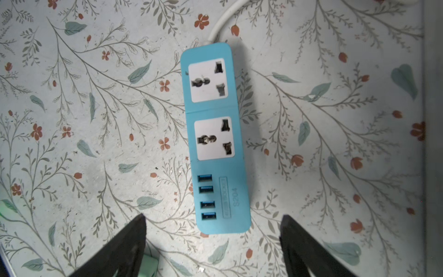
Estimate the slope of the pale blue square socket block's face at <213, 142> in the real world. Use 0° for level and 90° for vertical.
0 degrees
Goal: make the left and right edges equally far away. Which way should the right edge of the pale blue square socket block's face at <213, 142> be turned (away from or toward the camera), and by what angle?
turn it away from the camera by 8 degrees
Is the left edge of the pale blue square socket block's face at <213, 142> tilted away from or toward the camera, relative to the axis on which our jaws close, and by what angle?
away by 9 degrees
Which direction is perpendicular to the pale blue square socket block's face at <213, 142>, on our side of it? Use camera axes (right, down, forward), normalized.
[-0.09, -0.01, -1.00]
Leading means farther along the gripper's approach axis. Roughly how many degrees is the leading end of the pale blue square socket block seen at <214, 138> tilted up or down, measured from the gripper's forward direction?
up by 61 degrees
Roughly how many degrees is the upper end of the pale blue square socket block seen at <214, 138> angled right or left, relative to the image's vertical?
left by 6 degrees
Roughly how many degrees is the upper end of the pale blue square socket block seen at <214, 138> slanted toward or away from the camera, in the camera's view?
away by 1 degree
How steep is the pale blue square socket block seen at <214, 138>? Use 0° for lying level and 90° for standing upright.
0 degrees
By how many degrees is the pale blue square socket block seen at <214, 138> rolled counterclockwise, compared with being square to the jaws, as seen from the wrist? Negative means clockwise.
7
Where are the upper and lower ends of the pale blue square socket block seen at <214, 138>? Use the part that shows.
<205, 44> and <224, 234>
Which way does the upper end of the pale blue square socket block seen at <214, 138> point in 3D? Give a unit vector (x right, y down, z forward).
[-0.11, -0.99, 0.01]
